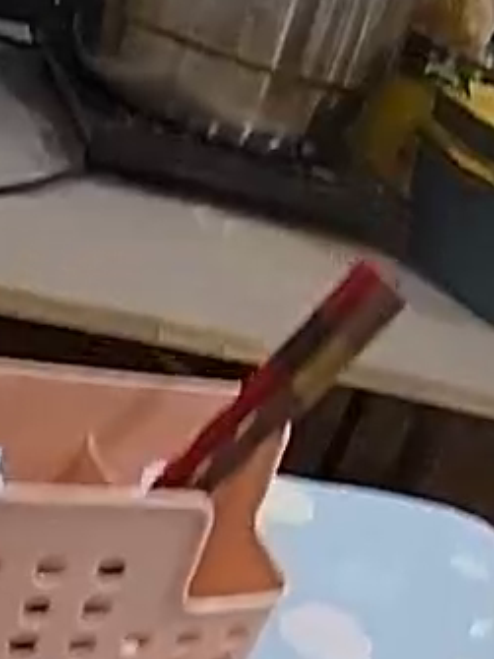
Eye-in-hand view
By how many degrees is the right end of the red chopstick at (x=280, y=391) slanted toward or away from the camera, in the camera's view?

10 degrees toward the camera.

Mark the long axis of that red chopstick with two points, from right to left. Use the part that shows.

(x=389, y=281) and (x=167, y=499)

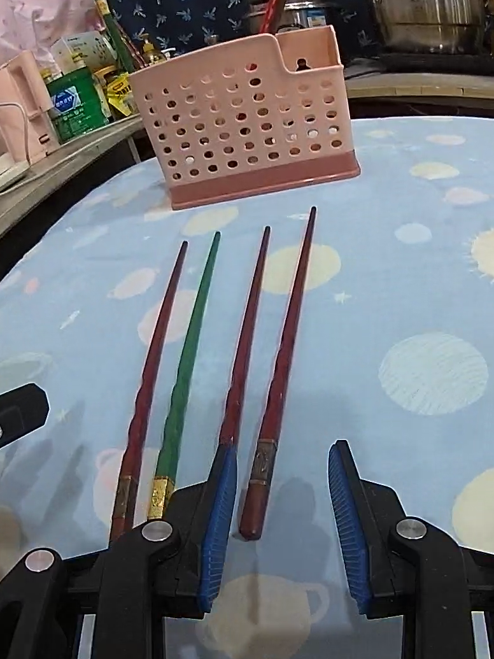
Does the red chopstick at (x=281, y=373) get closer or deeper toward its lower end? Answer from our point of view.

Closer.

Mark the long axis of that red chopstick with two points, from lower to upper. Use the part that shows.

(x=247, y=539) and (x=314, y=207)

